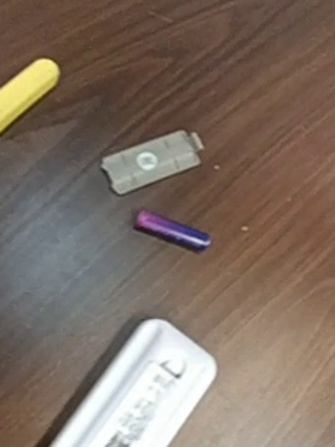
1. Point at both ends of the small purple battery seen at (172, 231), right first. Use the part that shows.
(209, 245) and (136, 217)
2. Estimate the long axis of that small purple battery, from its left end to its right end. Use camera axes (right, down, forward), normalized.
[0.92, 0.36, 0.17]
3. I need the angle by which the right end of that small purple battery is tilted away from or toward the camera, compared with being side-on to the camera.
11° away
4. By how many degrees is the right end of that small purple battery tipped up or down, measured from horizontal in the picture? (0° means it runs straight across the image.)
21° down
